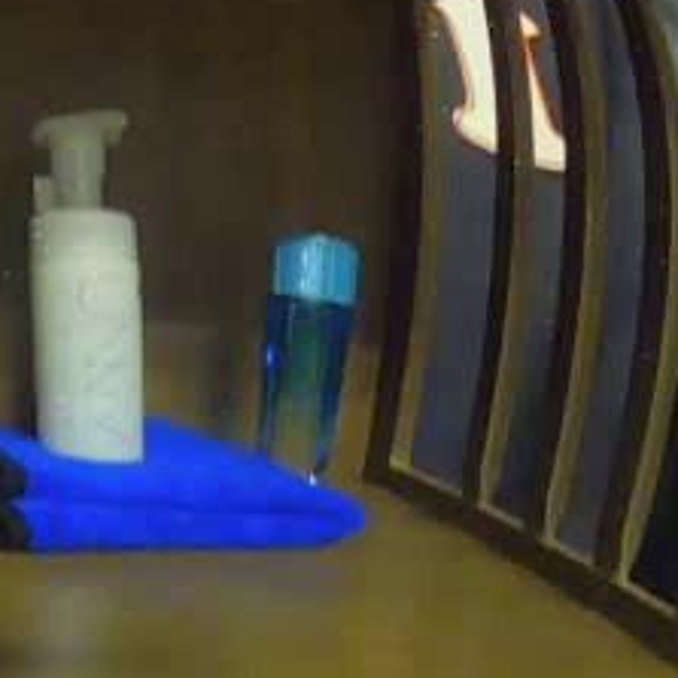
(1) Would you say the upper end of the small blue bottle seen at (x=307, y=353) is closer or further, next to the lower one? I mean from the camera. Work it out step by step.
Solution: Ends: upper (x=317, y=233); lower (x=290, y=474)
Axis, lower to upper (right, down, forward): [0.16, -0.96, -0.21]
Result: closer
